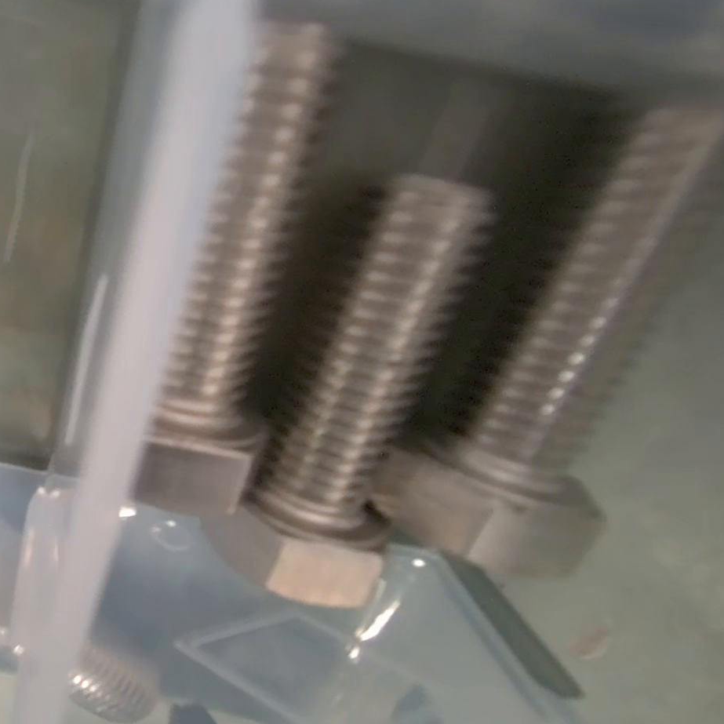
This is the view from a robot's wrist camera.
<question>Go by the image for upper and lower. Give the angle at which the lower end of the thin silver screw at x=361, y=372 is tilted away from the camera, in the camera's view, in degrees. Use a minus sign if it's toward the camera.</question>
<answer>5</answer>
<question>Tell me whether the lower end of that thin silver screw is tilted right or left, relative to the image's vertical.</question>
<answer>Left</answer>
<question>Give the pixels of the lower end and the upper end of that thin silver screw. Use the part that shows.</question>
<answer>x=292, y=533 and x=444, y=179</answer>
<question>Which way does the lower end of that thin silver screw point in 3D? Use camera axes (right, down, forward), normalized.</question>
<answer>[-0.34, 0.94, 0.06]</answer>
